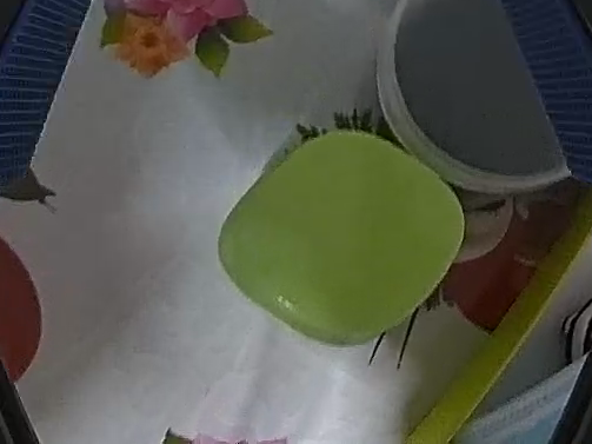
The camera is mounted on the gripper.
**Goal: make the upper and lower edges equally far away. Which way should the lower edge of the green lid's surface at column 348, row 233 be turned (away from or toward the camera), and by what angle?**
Turn it 3 degrees away from the camera.

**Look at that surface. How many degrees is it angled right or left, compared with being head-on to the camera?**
7 degrees right.

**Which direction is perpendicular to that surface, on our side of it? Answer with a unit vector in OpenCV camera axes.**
x=0.06, y=-0.07, z=-1.00

